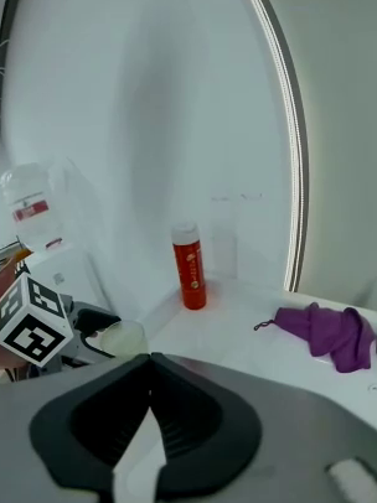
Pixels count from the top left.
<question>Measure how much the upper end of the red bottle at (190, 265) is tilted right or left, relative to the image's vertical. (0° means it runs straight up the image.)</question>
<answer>Left by 8 degrees.</answer>
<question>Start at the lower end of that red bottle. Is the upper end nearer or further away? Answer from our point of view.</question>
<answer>Nearer.</answer>
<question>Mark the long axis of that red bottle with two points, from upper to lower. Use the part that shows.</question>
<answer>(183, 222) and (195, 309)</answer>
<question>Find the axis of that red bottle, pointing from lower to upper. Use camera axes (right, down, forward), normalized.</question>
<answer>x=-0.13, y=-0.91, z=-0.40</answer>
